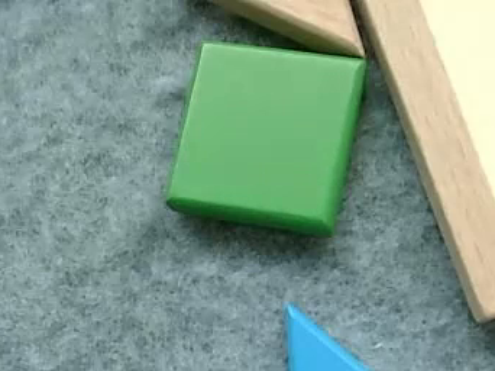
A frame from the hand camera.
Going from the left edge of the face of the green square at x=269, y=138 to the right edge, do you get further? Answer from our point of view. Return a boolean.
false
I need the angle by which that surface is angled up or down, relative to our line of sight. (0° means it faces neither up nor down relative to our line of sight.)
23° up
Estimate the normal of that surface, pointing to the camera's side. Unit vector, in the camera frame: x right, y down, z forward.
(-0.16, -0.32, -0.93)
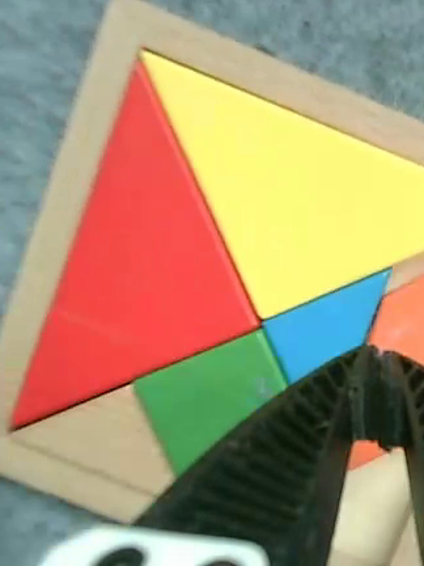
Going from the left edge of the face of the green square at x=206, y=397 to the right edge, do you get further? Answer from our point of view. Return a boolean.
false
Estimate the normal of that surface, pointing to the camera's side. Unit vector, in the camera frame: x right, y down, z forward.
(-0.34, 0.13, -0.93)
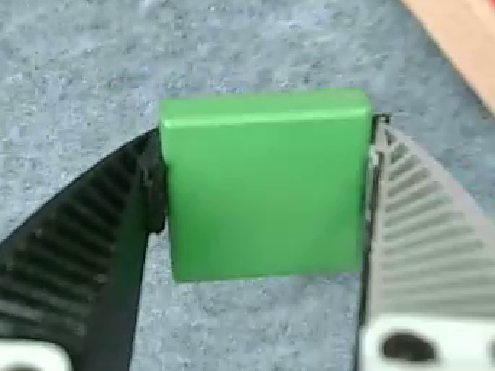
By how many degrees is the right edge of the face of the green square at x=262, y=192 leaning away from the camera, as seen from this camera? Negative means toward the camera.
5
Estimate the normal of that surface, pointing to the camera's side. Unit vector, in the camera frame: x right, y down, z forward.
(0.05, 0.56, -0.83)
